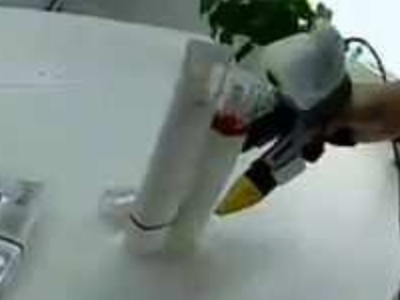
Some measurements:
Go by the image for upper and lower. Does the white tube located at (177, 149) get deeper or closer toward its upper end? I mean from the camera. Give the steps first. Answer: Ends: upper (211, 43); lower (139, 254)
Axis, lower to upper (right, down, forward): [0.32, -0.86, -0.39]
Result: Closer
